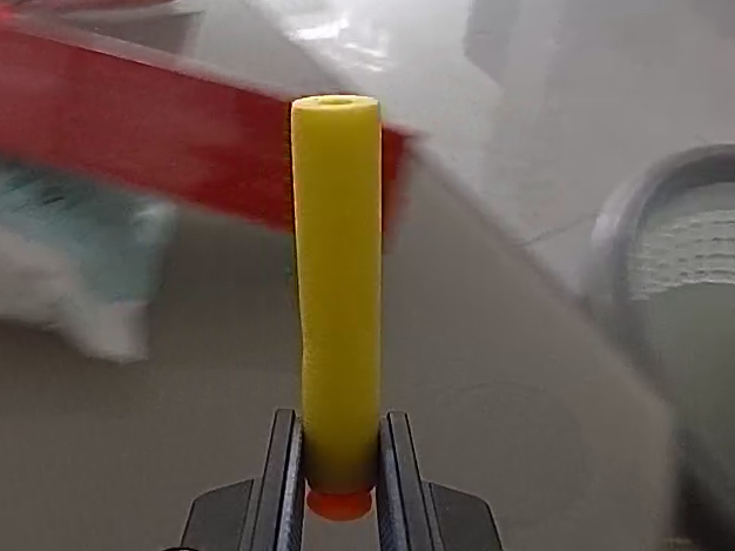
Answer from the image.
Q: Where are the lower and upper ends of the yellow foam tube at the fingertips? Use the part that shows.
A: <342, 522> and <336, 95>
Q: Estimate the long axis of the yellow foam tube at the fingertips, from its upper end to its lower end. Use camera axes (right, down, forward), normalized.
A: (0.00, 0.95, 0.31)
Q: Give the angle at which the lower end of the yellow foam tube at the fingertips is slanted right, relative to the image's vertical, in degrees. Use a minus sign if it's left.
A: 1
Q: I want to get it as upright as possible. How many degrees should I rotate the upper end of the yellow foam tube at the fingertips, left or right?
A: turn it 7 degrees right
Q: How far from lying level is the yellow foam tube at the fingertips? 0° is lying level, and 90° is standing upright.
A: 60 degrees
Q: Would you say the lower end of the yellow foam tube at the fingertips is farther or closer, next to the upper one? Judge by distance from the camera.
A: farther
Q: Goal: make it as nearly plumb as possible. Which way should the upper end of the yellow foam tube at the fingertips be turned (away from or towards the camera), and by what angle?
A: turn it 29 degrees towards the camera
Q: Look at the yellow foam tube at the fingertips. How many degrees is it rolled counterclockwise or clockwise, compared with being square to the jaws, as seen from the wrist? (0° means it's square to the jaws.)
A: 1 degree counterclockwise
